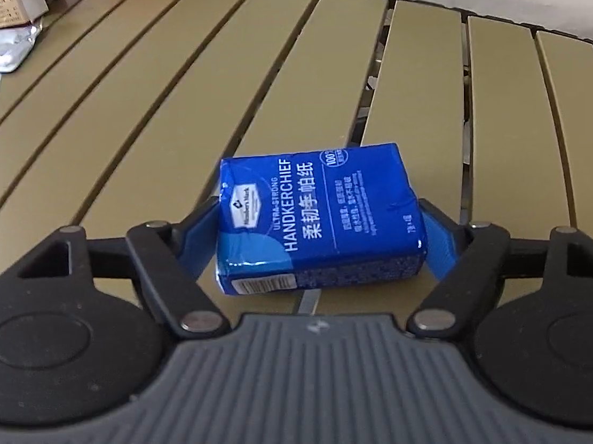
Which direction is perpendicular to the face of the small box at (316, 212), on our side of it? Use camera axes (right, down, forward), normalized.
[-0.09, -0.53, -0.84]
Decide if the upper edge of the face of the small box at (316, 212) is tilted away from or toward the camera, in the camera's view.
away
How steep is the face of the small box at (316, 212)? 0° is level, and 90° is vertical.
4°
